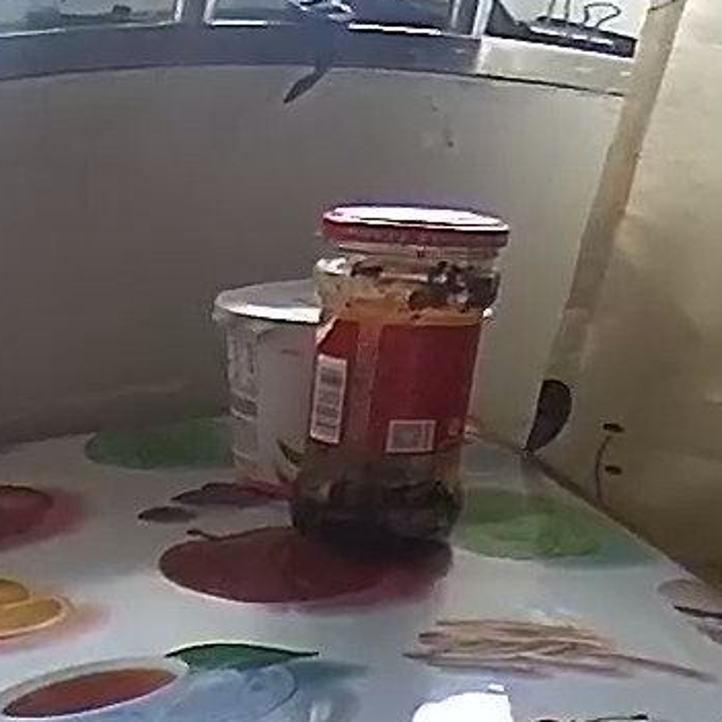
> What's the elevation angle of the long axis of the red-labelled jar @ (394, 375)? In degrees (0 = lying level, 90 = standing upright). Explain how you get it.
Ends: upper (419, 205); lower (375, 547)
Axis, lower to upper (right, down, forward): [0.07, -0.98, -0.19]
Up: [0.08, -0.97, -0.21]
Result: 88 degrees
